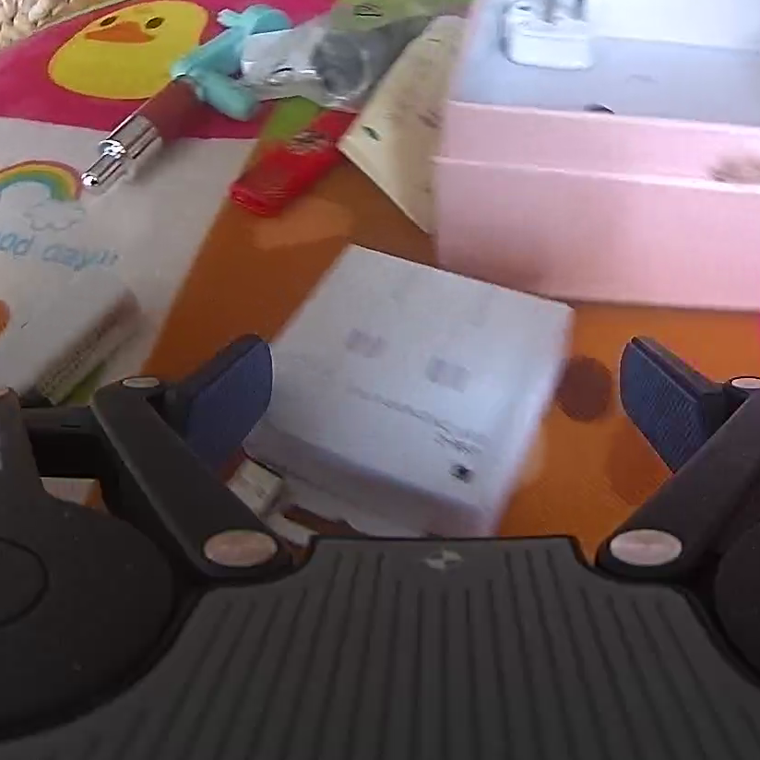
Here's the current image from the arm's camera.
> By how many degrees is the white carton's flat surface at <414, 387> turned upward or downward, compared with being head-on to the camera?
Up by 35°.
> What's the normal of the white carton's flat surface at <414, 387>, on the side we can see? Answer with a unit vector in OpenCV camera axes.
x=-0.07, y=-0.59, z=-0.80
